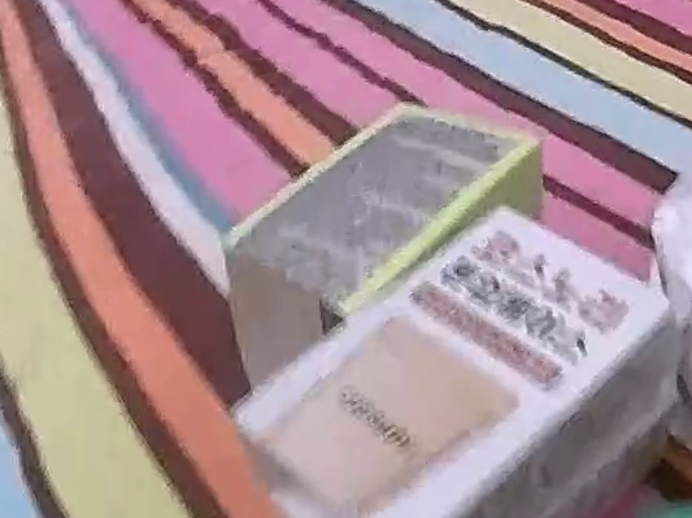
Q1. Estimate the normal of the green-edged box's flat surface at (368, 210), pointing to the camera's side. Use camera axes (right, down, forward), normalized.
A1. (-0.21, -0.79, -0.57)

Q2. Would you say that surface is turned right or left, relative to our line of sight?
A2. left

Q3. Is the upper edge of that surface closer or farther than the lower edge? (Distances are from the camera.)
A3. farther

